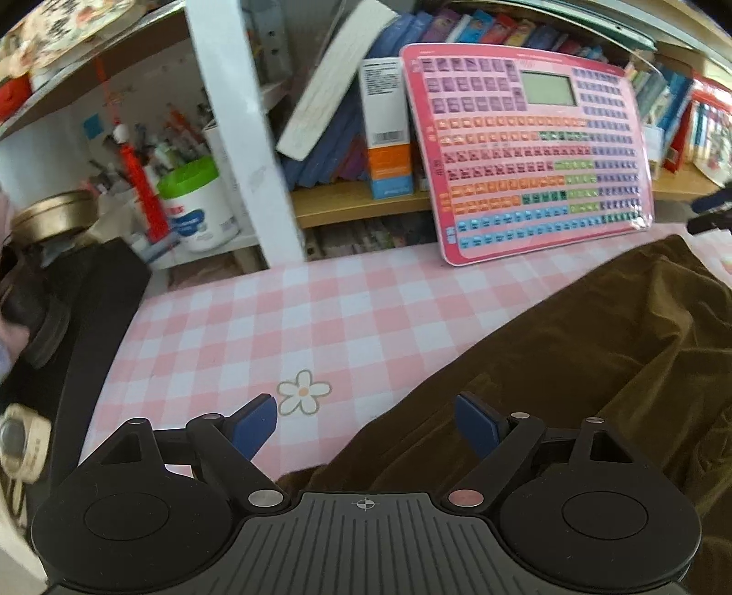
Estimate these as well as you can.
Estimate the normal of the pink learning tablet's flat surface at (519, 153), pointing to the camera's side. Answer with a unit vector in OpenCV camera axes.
(0.12, 0.24, -0.96)

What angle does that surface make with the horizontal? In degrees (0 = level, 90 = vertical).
63 degrees

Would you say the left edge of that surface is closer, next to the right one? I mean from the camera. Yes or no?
Yes

